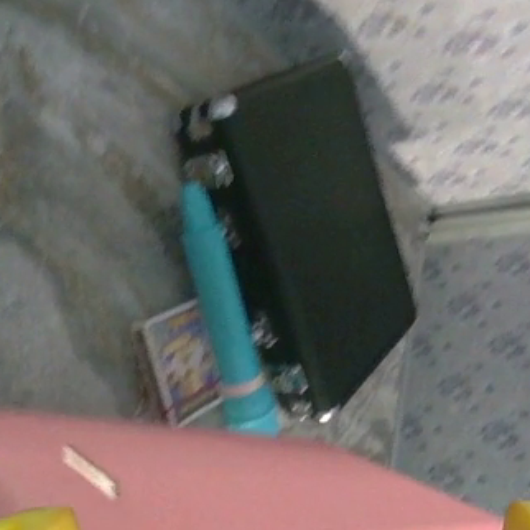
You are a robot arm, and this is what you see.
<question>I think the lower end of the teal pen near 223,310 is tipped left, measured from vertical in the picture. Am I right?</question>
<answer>no</answer>
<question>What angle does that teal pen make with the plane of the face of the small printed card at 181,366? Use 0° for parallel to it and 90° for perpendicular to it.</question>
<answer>1°</answer>
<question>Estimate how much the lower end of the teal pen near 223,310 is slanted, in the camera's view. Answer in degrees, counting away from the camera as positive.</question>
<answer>16</answer>
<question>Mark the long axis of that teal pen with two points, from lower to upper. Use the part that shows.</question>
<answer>260,439 and 187,181</answer>
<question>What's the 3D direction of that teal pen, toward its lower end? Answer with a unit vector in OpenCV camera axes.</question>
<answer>[0.25, 0.95, 0.21]</answer>
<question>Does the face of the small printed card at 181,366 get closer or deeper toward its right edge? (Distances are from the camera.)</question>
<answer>deeper</answer>
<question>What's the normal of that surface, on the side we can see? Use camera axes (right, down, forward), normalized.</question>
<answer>[0.76, -0.08, -0.65]</answer>
